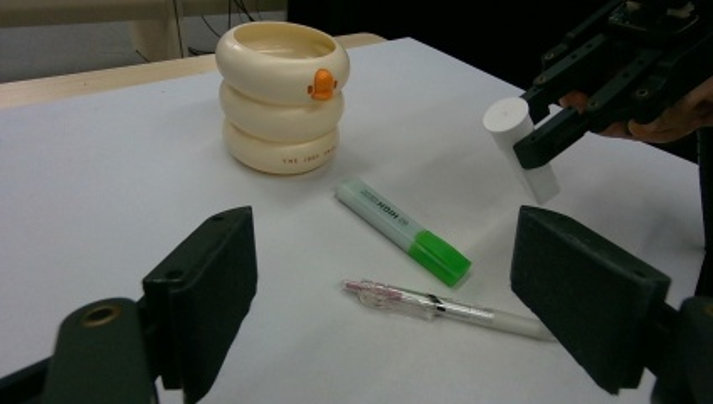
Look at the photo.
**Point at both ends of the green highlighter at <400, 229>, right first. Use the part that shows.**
<463, 277> and <340, 183>

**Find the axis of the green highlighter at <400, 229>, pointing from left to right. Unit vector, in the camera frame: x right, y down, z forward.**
[0.71, 0.55, -0.43]

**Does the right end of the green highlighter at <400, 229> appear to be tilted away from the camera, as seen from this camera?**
No.

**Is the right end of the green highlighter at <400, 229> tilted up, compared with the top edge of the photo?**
No.

